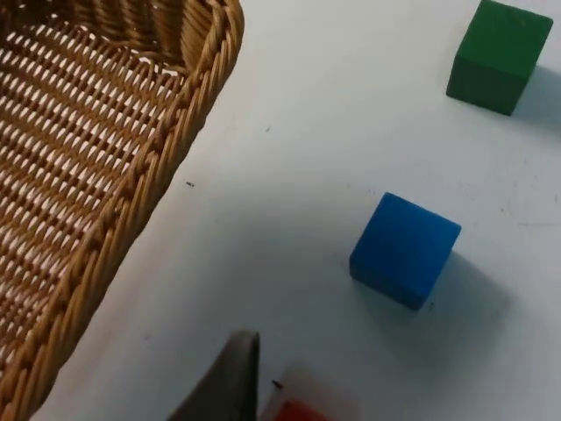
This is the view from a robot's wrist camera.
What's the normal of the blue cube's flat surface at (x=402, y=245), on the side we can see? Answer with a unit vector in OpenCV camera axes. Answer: x=-0.14, y=-0.35, z=-0.93
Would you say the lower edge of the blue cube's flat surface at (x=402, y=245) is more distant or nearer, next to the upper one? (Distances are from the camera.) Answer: Nearer.
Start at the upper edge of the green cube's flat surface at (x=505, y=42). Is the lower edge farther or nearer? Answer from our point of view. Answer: Nearer.
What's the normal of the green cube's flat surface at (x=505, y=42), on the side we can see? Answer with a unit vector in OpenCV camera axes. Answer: x=-0.14, y=-0.34, z=-0.93
